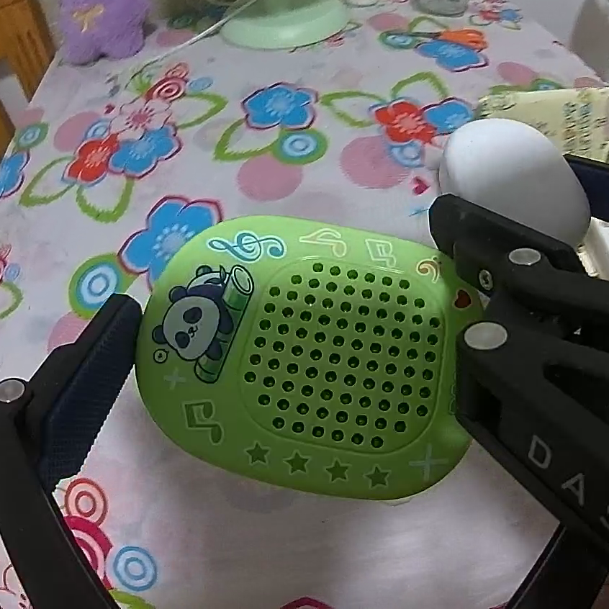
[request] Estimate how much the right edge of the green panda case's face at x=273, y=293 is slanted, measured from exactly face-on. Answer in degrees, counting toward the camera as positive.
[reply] 5
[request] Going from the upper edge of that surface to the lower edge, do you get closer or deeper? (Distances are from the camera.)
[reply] closer
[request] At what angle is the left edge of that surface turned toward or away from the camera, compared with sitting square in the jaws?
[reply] 1 degree away from the camera
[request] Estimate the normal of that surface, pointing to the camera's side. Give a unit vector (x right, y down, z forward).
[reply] (-0.01, -0.35, -0.94)
